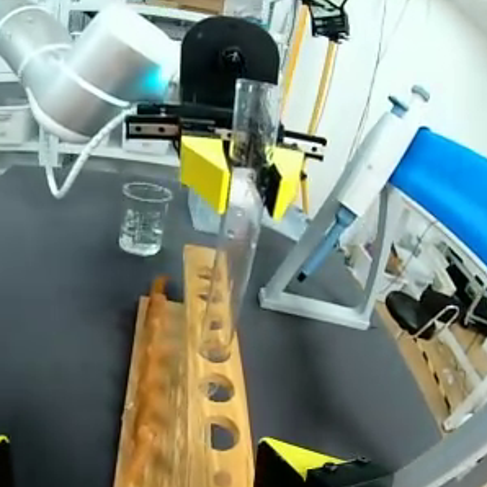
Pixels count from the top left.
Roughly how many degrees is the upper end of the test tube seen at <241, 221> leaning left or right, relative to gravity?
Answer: left by 6°
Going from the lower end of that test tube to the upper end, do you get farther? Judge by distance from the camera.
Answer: no
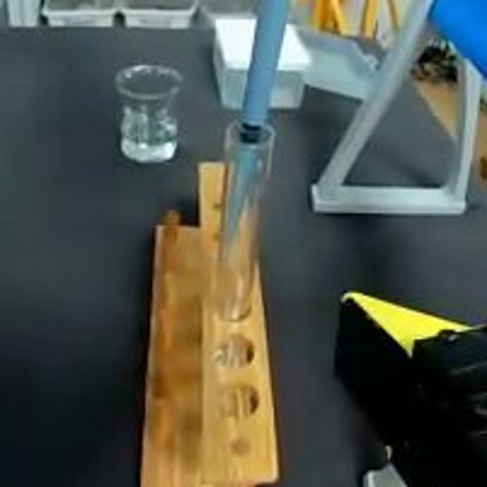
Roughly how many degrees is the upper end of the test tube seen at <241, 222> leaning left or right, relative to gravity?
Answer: left by 3°
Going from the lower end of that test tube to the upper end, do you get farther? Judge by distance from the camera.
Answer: no
